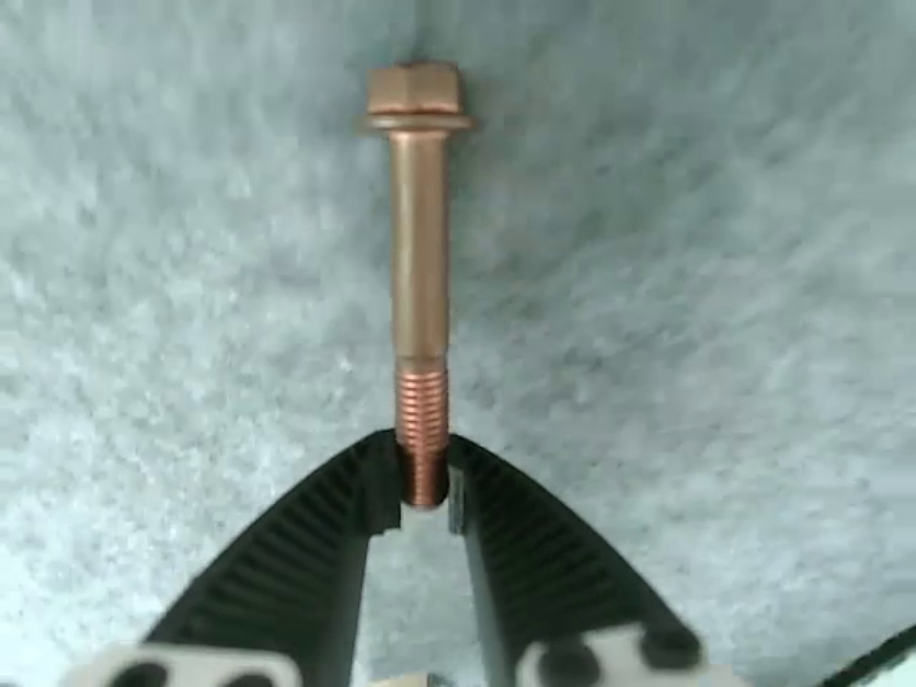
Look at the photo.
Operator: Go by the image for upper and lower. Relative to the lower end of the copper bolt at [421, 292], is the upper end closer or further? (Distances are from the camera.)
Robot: closer
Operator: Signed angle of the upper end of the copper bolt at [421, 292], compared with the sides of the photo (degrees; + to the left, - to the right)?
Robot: 1
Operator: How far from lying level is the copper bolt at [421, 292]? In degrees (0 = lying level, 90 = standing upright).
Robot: 15°
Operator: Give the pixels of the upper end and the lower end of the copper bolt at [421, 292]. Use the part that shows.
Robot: [417, 62] and [424, 508]
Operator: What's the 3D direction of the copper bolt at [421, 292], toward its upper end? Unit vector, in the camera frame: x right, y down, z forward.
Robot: [0.01, -0.91, -0.40]
